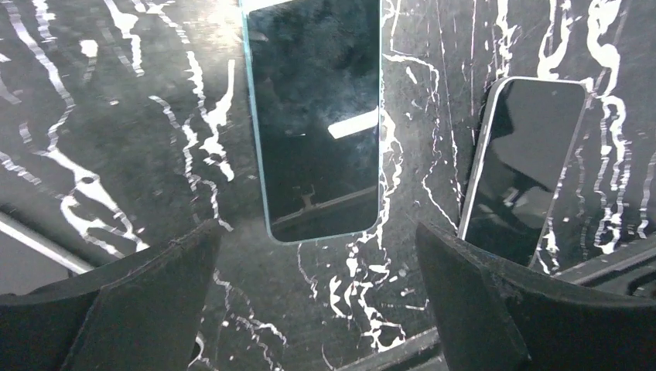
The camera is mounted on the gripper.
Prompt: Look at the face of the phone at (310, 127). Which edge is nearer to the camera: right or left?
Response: Left

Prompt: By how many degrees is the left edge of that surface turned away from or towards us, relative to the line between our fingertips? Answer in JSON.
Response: {"direction": "towards", "degrees": 14}

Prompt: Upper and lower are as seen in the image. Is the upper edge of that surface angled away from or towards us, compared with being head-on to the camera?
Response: Towards

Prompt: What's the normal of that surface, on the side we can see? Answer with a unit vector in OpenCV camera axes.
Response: (0.25, 0.33, -0.91)

